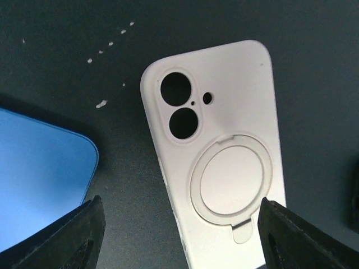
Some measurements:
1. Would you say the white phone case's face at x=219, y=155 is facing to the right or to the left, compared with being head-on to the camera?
right
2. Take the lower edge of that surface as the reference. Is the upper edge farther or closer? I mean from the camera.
closer
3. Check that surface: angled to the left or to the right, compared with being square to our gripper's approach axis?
right
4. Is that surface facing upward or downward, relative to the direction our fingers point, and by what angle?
15° up
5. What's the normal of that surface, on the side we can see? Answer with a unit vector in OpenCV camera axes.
[0.41, 0.17, -0.90]
